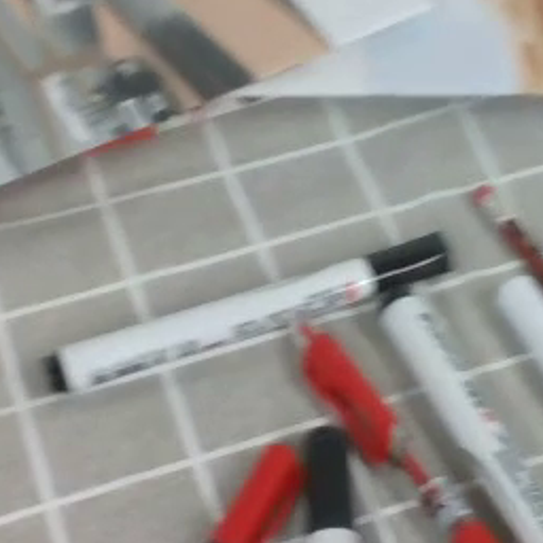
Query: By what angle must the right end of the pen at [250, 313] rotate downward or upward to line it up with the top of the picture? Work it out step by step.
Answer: Ends: right [447, 249]; left [49, 379]
Result: Turn it 18 deg down
